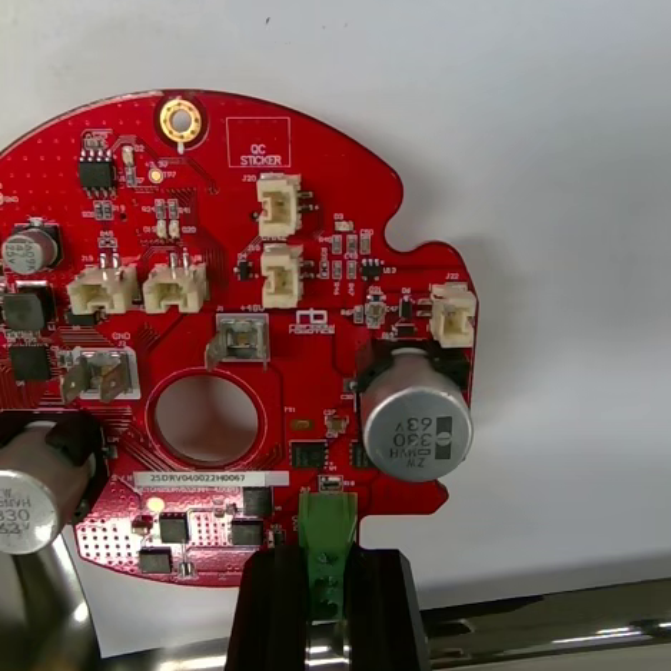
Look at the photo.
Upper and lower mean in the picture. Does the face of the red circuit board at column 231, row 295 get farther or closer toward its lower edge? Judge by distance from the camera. Farther
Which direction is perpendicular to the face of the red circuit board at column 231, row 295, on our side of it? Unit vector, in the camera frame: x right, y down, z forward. (0.03, 0.39, -0.92)
